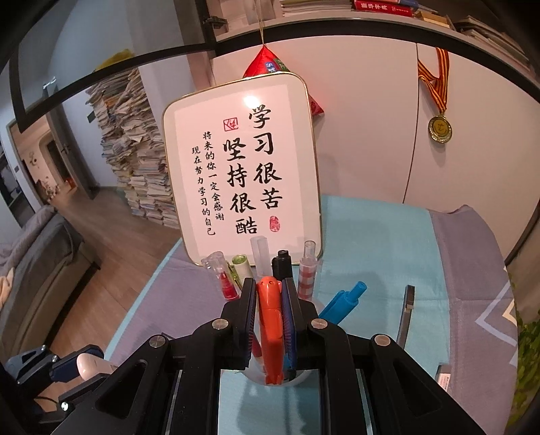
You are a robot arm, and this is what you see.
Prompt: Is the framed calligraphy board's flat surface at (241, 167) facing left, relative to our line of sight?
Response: Yep

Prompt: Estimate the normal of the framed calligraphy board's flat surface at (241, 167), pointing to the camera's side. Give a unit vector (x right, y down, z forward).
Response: (-0.15, 0.27, -0.95)

